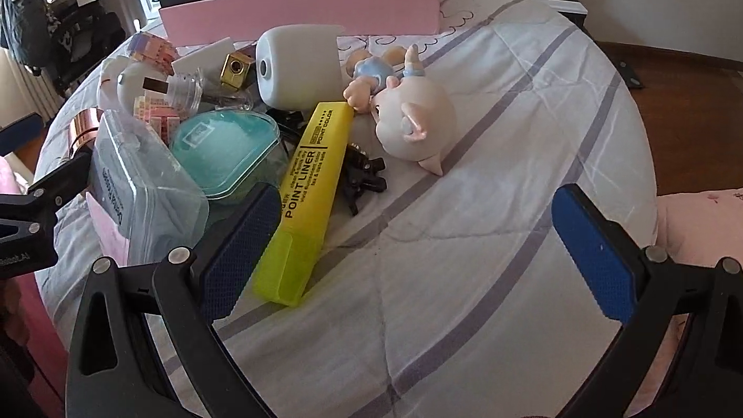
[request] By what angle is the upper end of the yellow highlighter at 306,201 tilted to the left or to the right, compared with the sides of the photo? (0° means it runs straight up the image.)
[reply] to the right by 15°
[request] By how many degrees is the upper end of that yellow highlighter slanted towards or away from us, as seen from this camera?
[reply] away from us by 25°
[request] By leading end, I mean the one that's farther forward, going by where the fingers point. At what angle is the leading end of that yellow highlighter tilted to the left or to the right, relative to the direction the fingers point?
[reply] to the right by 5°
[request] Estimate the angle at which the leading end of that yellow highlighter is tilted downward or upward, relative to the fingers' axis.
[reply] upward by 30°
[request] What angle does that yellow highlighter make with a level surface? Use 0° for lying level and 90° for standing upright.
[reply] 7°
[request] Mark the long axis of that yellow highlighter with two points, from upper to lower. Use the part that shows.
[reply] 336,99 and 282,304
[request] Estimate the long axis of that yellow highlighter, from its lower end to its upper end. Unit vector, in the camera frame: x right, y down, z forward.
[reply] x=0.15, y=-0.90, z=0.40
